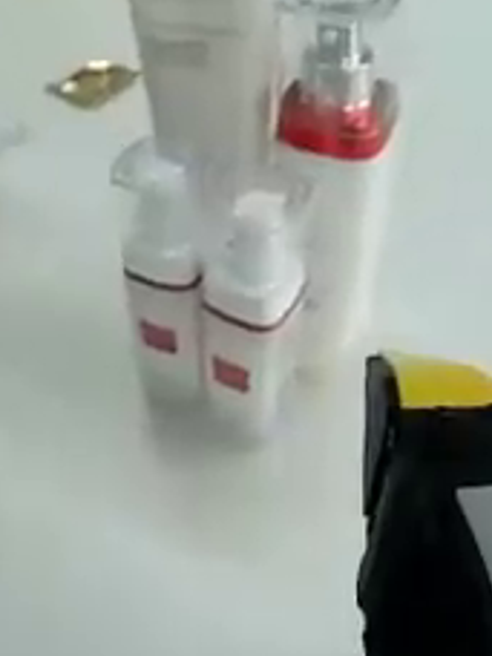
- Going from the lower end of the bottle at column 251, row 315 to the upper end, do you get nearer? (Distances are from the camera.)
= yes
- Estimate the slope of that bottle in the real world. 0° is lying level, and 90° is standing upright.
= 84 degrees
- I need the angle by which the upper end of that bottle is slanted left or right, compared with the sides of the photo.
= right by 6 degrees
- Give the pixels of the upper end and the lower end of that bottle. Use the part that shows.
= column 261, row 191 and column 235, row 437
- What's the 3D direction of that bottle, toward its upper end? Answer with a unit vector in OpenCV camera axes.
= x=0.05, y=-0.70, z=-0.71
